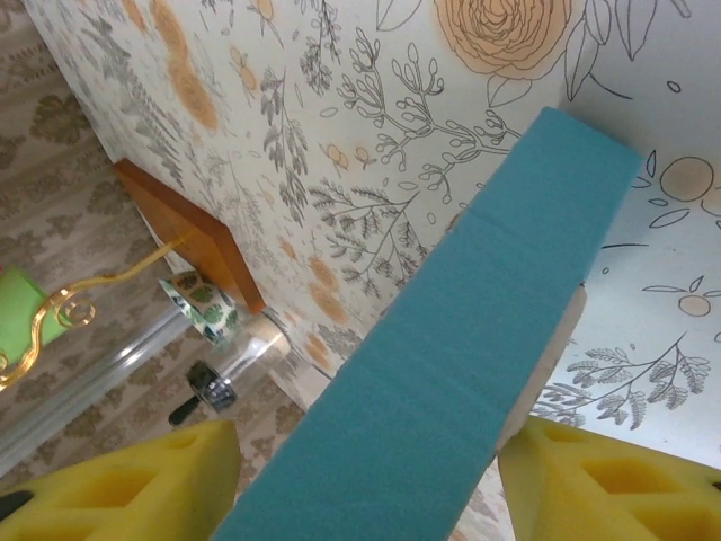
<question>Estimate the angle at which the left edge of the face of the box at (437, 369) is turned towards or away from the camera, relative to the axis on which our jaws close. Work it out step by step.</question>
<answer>Normal (right, down, forward): [0.04, -0.44, -0.90]
Line between the fingertips: [1.00, -0.02, -0.01]
Result: 3 degrees towards.</answer>
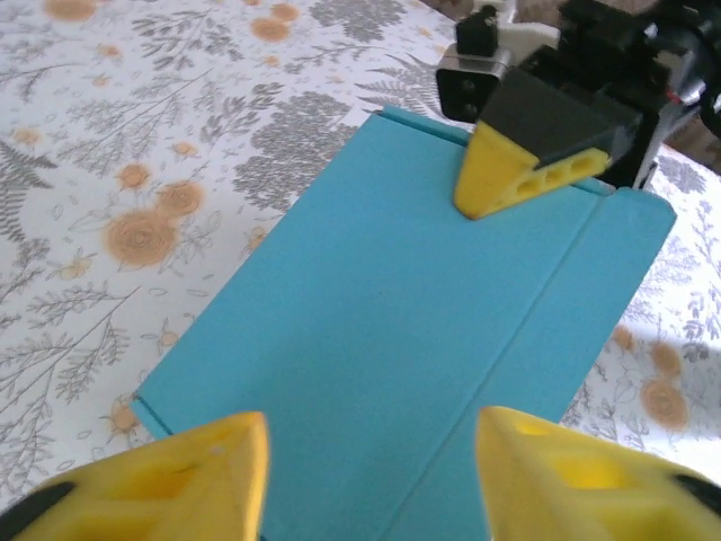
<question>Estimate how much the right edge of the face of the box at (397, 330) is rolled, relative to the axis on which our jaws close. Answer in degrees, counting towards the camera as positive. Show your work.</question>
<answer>Normal (right, down, forward): [-0.21, -0.48, -0.85]
Line between the fingertips: [1.00, -0.02, -0.02]
Result: 11</answer>
